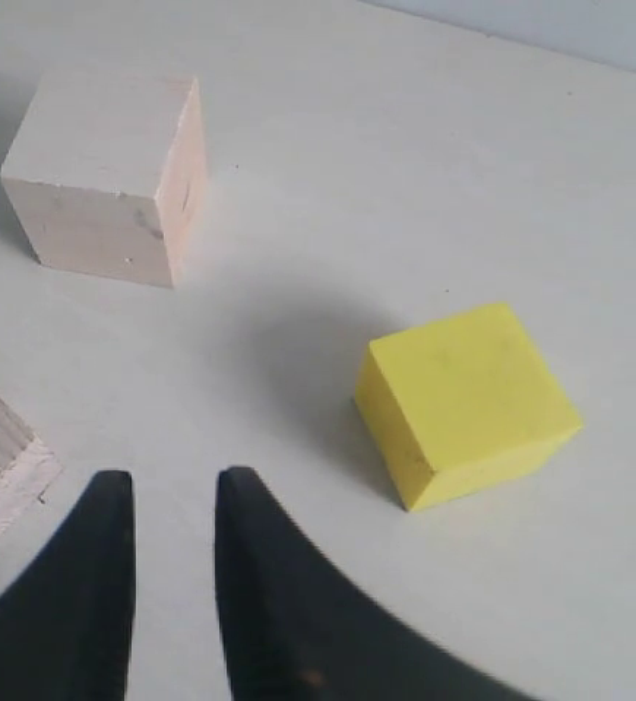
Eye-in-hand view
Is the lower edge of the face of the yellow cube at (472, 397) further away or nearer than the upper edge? Nearer
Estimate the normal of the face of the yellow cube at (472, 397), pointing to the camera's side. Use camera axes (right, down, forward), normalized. [0.04, -0.43, -0.90]
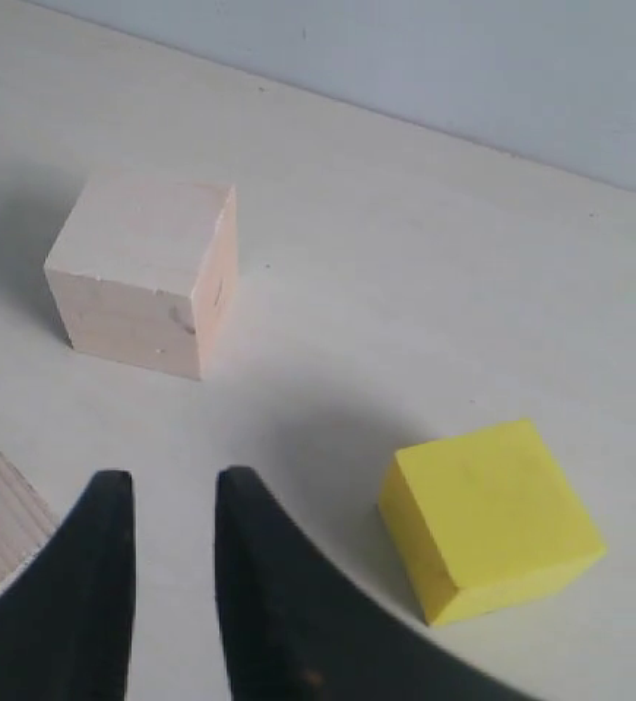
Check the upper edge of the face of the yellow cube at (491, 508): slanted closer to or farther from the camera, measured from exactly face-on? Farther
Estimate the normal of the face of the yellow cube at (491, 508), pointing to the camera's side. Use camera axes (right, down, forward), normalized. [0.05, -0.53, -0.85]
